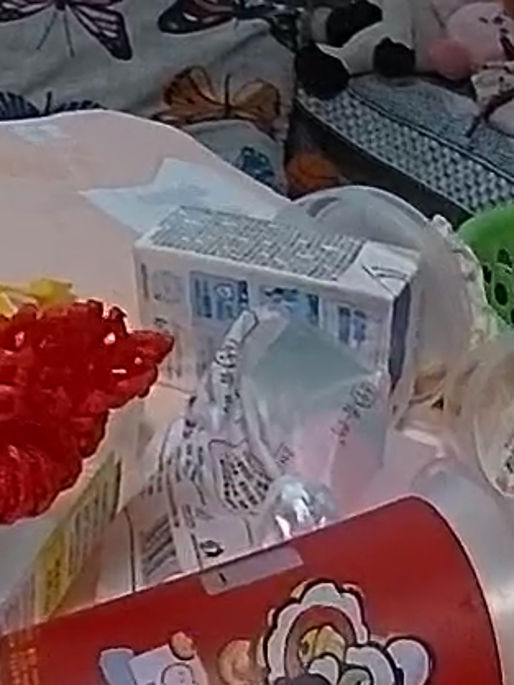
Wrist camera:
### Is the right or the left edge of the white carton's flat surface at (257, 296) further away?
the left edge

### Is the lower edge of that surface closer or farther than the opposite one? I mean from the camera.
farther

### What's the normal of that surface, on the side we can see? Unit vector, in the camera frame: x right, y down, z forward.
[-0.40, 0.42, -0.82]

